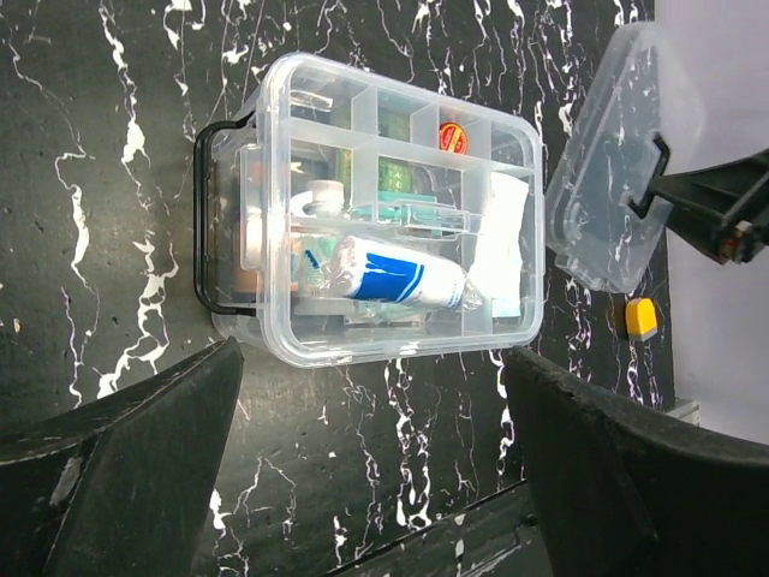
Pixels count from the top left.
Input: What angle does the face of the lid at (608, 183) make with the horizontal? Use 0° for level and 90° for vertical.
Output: 12 degrees.
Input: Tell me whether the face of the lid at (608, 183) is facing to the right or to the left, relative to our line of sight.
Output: Right.
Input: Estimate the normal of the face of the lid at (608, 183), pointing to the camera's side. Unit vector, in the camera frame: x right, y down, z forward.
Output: [0.56, 0.20, -0.81]
